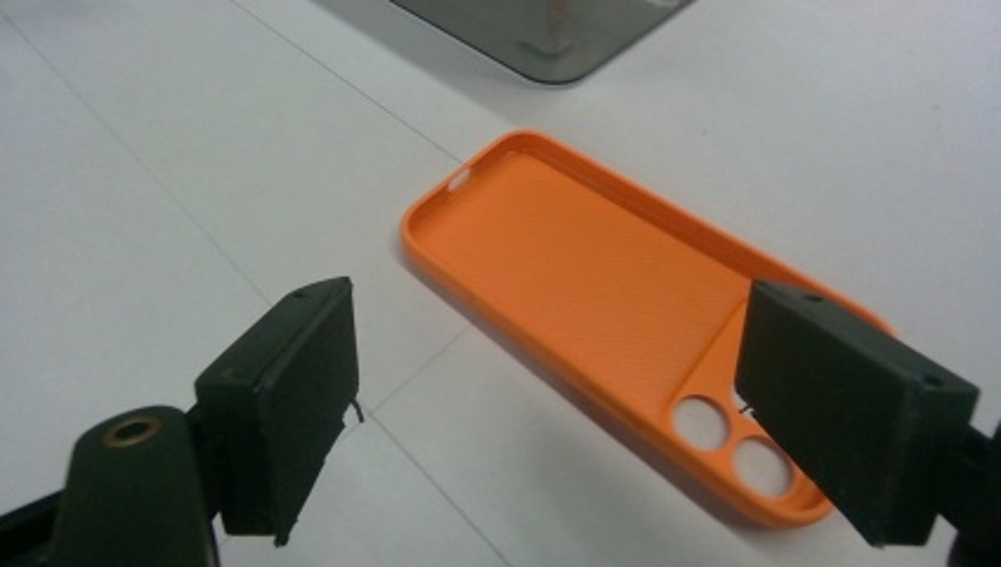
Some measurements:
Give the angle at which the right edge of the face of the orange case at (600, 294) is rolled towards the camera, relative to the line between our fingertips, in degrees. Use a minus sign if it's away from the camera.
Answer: 1
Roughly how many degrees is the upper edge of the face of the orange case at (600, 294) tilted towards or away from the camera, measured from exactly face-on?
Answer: 32° away from the camera
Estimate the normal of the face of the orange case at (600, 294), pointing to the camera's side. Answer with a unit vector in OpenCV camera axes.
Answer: x=-0.01, y=-0.55, z=-0.84
